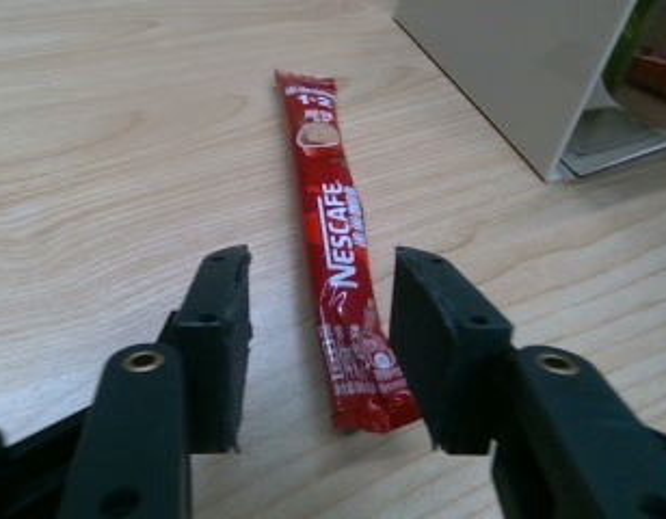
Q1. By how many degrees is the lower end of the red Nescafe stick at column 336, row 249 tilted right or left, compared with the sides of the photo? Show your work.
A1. Ends: lower column 370, row 434; upper column 302, row 66
Result: 11 degrees right.

